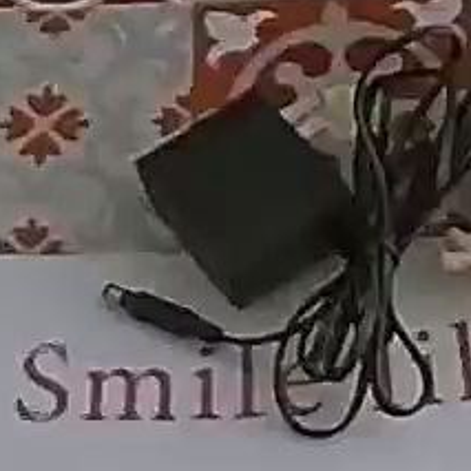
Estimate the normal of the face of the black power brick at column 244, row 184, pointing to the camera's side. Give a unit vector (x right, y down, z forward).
(-0.22, -0.43, -0.87)
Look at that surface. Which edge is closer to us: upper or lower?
Lower
